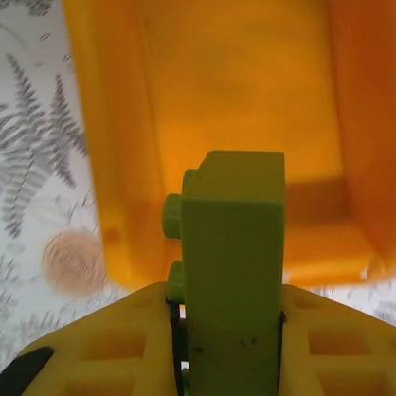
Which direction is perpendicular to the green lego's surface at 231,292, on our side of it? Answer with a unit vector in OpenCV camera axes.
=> (-0.16, 0.36, -0.92)
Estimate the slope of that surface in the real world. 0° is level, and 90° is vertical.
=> 10 deg
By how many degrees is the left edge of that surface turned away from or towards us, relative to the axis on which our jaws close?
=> 6 deg away from us
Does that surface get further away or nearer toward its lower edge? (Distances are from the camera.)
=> further away
